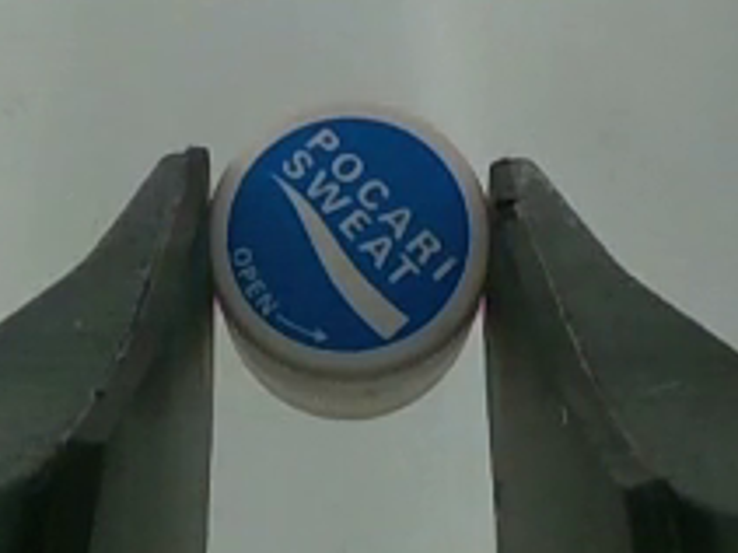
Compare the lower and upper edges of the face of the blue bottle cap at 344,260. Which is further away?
Upper

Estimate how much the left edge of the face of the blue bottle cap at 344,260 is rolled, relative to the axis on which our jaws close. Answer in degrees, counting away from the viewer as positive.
-1

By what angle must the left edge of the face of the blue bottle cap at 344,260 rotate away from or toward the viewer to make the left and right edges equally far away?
Turn it 1 degree toward the viewer

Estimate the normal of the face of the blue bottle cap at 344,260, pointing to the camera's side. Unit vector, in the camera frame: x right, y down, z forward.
[0.00, -0.24, -0.97]

